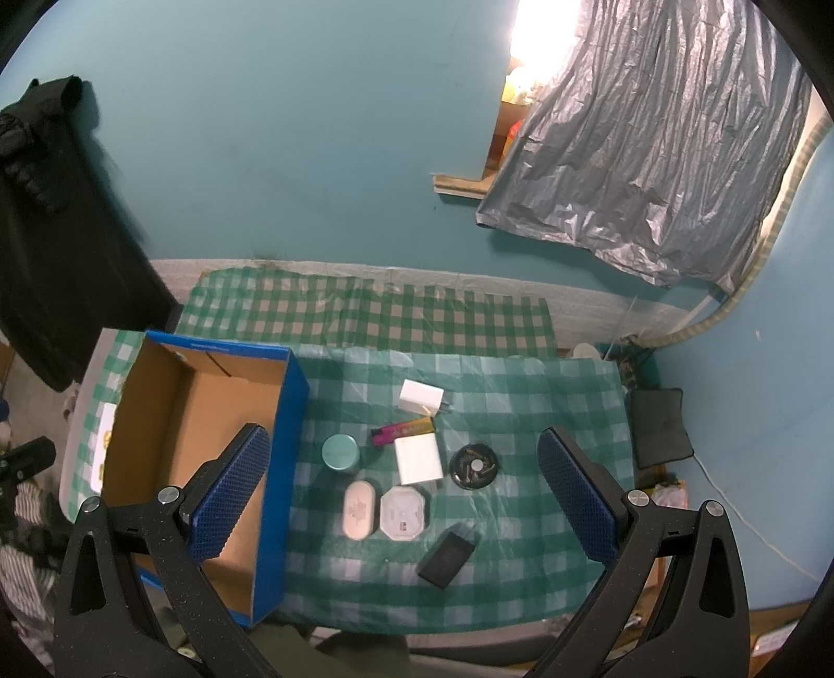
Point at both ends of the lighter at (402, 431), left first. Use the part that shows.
(370, 439) and (433, 422)
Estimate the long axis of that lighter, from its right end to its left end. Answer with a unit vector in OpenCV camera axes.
[-0.94, 0.20, -0.26]
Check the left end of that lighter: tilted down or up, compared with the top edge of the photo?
down
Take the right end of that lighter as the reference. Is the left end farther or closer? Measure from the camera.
closer
